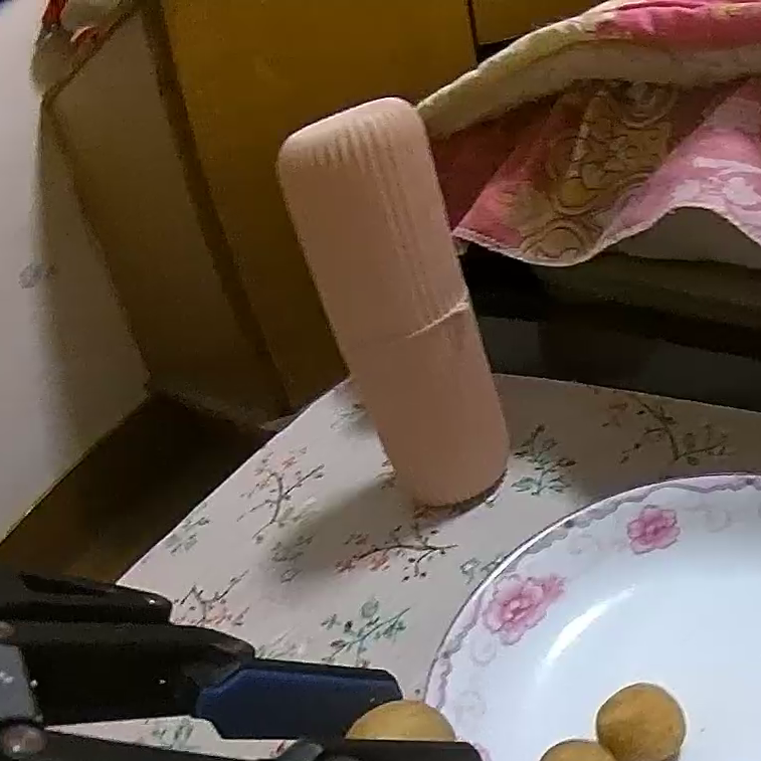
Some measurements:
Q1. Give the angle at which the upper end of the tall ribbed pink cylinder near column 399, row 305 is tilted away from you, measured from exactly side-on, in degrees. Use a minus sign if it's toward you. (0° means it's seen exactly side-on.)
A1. -22

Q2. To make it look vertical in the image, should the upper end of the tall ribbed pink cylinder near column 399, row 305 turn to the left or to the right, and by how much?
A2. turn it right by 18 deg

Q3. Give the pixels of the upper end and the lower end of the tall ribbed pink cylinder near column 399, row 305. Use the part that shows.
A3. column 342, row 112 and column 468, row 500

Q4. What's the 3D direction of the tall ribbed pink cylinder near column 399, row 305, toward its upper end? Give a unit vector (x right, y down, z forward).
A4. x=-0.35, y=-0.83, z=-0.43

